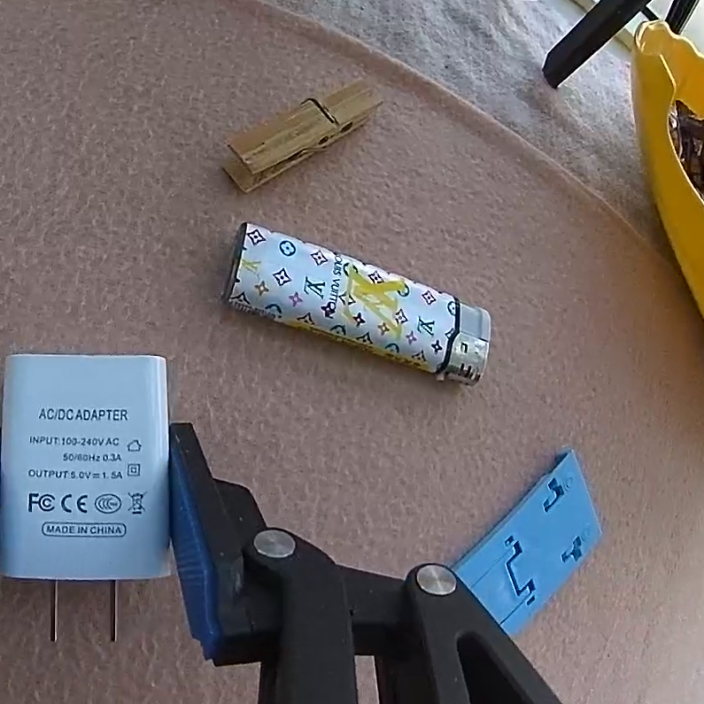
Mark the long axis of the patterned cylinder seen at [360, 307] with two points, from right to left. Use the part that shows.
[488, 356] and [228, 261]
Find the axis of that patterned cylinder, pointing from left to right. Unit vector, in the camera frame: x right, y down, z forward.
(0.87, 0.29, 0.40)
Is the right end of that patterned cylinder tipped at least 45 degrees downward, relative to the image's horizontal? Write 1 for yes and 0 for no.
0
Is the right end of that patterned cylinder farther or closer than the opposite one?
farther
